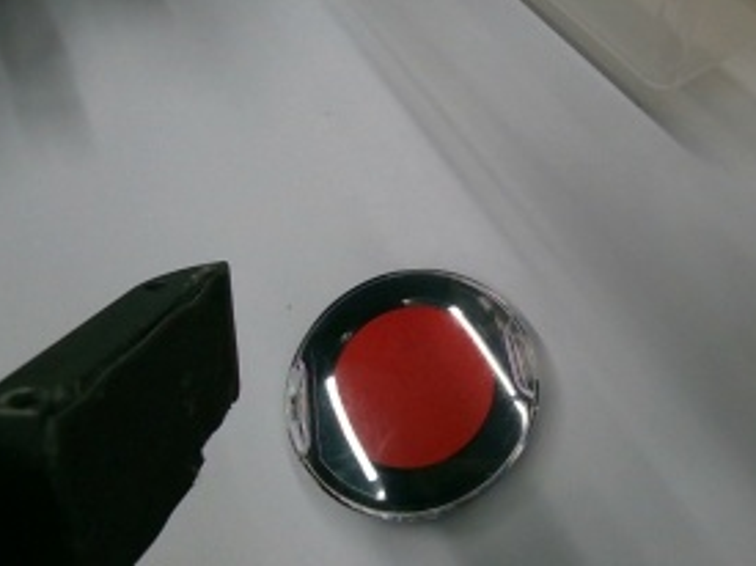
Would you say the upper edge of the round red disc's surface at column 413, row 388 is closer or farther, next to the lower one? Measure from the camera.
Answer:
farther
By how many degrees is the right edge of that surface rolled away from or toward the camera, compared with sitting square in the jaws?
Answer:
toward by 5 deg
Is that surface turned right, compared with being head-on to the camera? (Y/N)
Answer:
N
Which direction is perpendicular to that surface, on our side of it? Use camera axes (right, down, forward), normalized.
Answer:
[-0.21, -0.42, -0.88]
